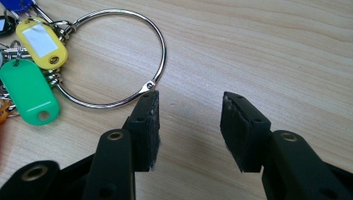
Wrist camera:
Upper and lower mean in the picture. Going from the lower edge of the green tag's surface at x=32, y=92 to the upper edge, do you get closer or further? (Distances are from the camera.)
further
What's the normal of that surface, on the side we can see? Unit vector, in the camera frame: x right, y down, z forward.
[0.26, -0.22, -0.94]
